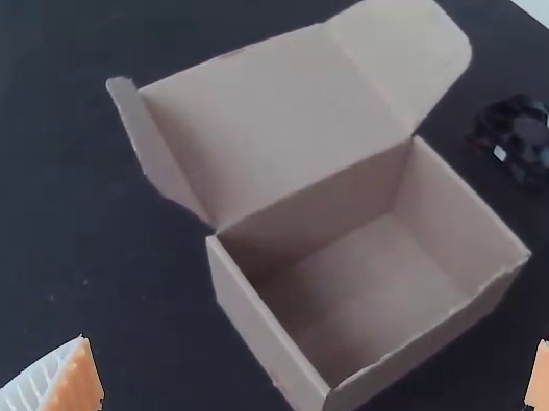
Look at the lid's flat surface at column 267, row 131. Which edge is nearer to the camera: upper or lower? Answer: lower
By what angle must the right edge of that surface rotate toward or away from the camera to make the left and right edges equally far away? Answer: turn it 7 deg toward the camera
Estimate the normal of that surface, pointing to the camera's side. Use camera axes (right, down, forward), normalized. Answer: (0.12, -0.41, -0.91)
